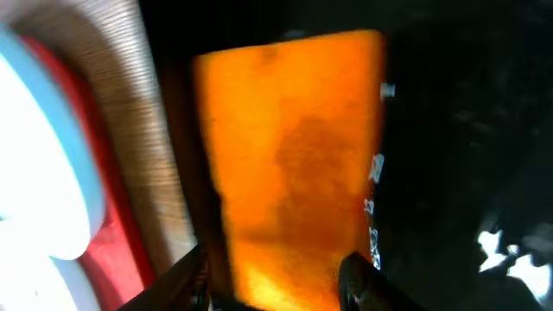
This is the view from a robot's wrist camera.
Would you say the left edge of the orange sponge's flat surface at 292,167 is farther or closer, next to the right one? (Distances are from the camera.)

farther

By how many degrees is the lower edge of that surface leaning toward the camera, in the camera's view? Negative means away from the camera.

-17

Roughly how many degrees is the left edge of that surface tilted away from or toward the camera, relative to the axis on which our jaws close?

16 degrees away from the camera

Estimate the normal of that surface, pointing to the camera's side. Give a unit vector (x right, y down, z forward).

[-0.28, 0.25, -0.93]

